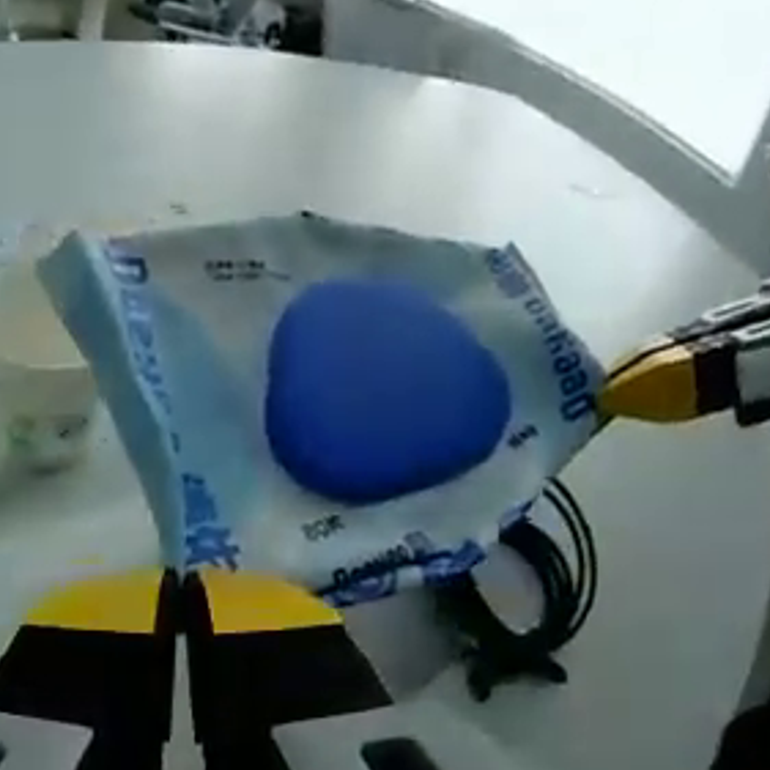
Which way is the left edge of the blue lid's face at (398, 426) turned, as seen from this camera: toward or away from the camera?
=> toward
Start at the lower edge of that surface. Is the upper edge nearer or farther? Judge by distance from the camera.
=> farther
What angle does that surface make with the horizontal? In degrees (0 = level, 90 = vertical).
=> 23°
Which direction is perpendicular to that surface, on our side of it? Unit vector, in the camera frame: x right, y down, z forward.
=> (0.63, -0.36, -0.69)
